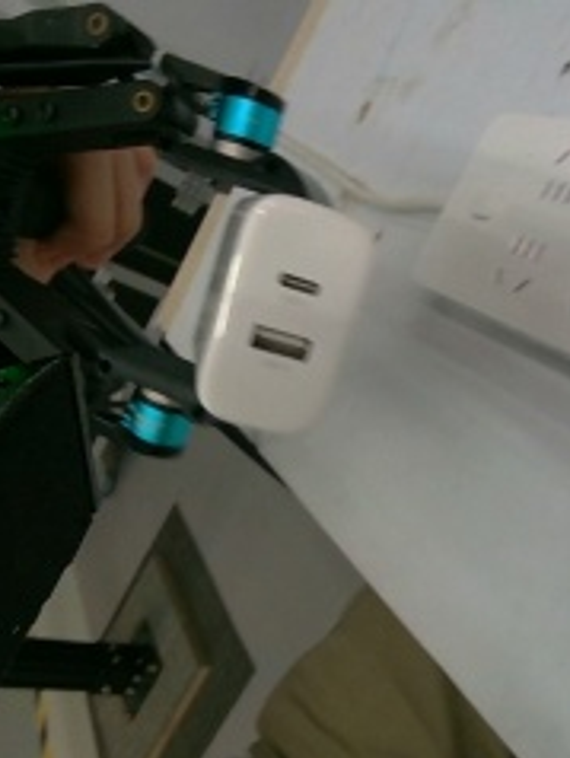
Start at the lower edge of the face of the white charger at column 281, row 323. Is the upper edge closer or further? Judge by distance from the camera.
Closer.

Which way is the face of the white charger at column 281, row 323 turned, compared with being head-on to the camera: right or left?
Right.

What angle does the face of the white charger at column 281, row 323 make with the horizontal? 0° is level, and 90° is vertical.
73 degrees.

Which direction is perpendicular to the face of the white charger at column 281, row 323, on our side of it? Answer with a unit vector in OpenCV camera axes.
x=0.17, y=0.27, z=-0.95

